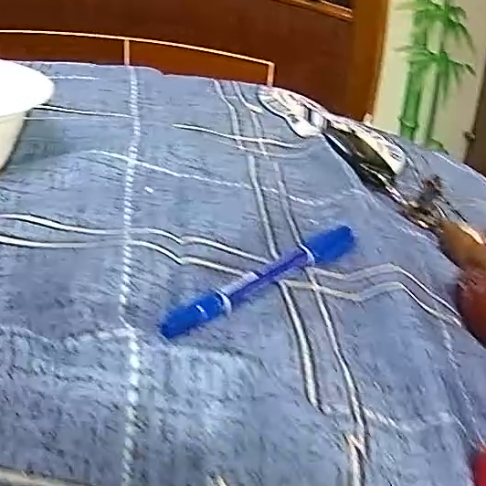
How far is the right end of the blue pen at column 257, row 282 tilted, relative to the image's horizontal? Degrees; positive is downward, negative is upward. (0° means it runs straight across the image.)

-28

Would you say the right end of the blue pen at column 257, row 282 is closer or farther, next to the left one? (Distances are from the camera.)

Farther

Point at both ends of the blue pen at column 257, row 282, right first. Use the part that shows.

column 352, row 231 and column 159, row 334

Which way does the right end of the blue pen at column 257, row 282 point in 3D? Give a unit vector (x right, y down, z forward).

[0.60, -0.28, 0.75]

